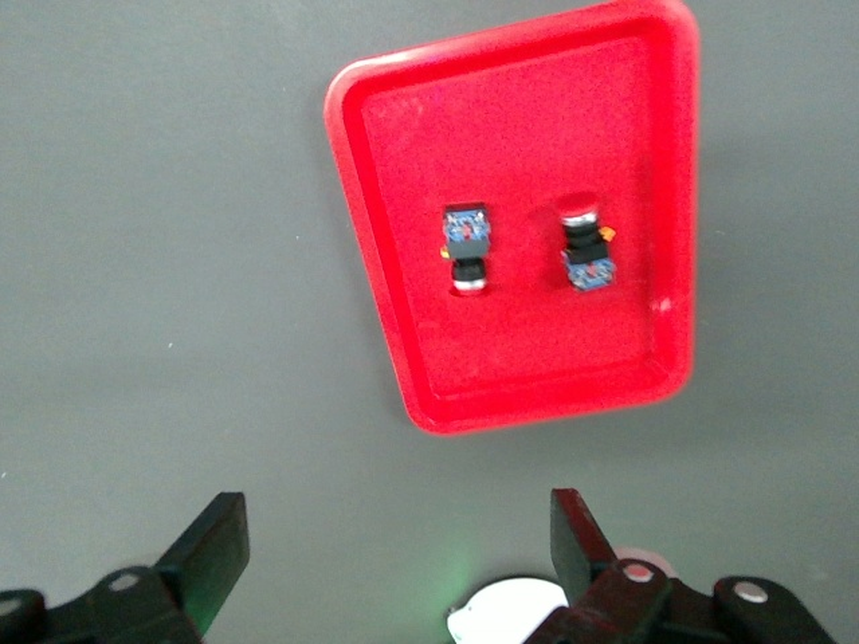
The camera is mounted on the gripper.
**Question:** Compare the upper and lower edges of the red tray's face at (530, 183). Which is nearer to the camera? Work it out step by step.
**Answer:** Normal (right, down, forward): x=-0.02, y=0.44, z=-0.90
Result: the upper edge

